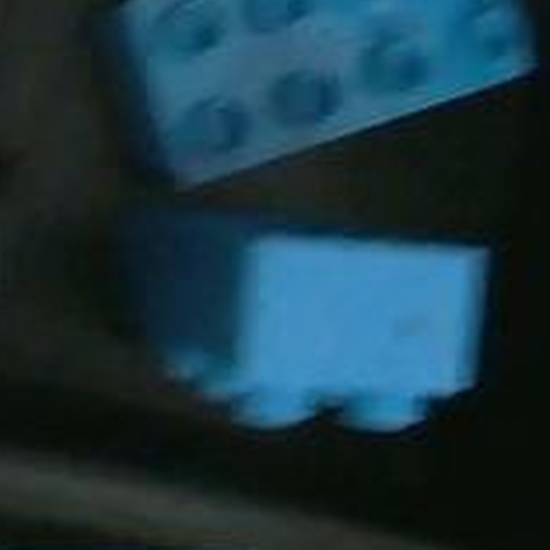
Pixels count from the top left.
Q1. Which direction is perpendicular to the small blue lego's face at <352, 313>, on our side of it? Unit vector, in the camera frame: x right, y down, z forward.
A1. (0.39, 0.11, -0.92)

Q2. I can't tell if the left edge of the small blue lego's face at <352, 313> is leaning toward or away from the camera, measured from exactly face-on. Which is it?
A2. Toward the camera.

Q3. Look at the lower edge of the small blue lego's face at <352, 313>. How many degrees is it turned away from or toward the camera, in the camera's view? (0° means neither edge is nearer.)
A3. Away from the camera by 9 degrees.

